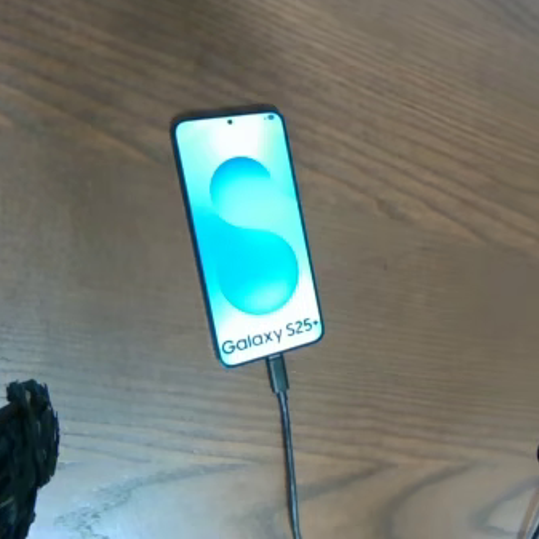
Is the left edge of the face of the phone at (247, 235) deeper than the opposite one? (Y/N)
N
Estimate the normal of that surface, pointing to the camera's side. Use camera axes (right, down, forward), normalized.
(0.35, 0.01, -0.94)
